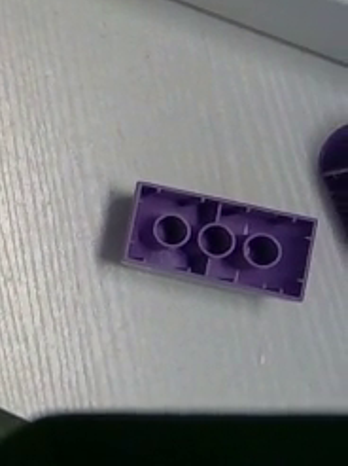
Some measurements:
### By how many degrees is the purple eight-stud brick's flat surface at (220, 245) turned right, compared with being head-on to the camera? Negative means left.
21

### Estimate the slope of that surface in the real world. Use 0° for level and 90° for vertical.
3 degrees

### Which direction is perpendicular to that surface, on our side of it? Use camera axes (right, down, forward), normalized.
(0.32, -0.09, -0.94)

